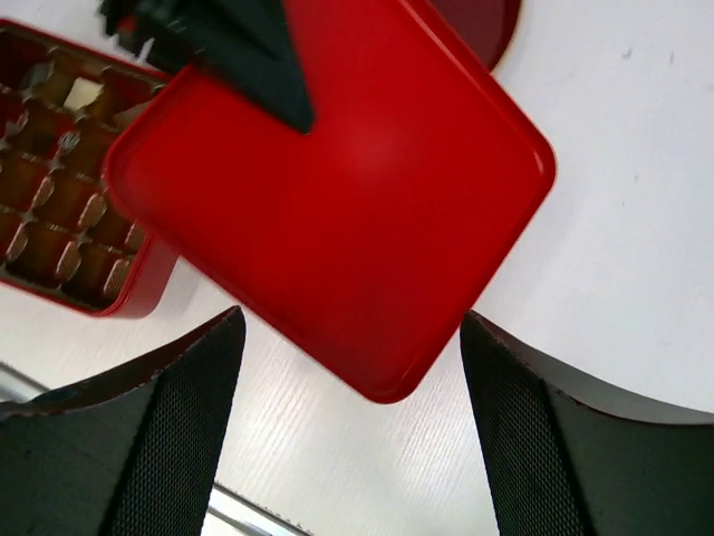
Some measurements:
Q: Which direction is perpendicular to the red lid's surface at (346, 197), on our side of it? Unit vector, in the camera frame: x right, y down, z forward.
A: x=0.38, y=0.01, z=-0.93
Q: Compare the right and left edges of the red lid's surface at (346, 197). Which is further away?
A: The right edge
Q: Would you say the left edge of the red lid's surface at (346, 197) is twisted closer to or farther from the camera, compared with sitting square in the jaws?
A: Closer to the camera
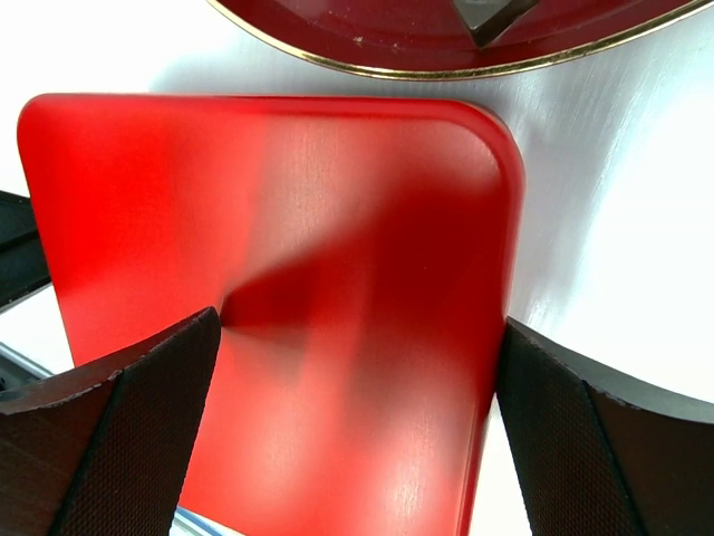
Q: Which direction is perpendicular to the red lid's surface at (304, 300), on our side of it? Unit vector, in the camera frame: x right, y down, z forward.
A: x=-0.36, y=0.28, z=-0.89
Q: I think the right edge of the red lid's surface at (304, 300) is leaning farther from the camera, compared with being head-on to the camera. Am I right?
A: No
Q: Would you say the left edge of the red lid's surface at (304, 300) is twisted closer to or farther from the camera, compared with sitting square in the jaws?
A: Farther from the camera
